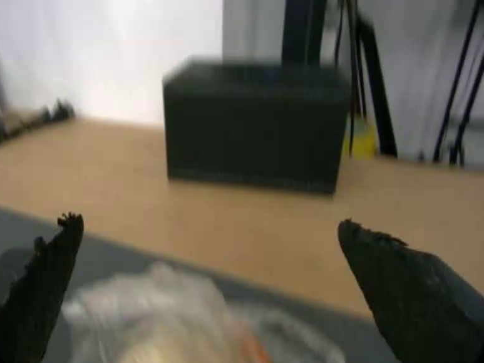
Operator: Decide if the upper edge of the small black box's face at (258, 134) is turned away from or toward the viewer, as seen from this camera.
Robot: Toward.
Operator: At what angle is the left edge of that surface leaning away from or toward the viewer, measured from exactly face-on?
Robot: Away by 4°.
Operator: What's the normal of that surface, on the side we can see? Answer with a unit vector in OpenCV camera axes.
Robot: x=-0.12, y=0.39, z=-0.91
